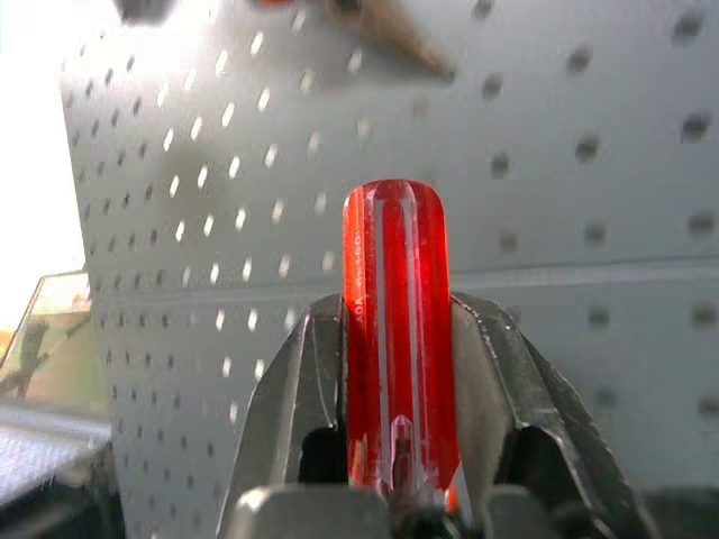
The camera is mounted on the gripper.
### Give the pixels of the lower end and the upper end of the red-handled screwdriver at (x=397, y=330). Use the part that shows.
(x=404, y=493) and (x=391, y=180)

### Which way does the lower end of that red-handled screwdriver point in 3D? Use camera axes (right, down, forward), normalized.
[0.02, 0.97, -0.23]

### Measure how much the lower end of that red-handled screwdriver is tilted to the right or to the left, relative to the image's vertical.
2° right

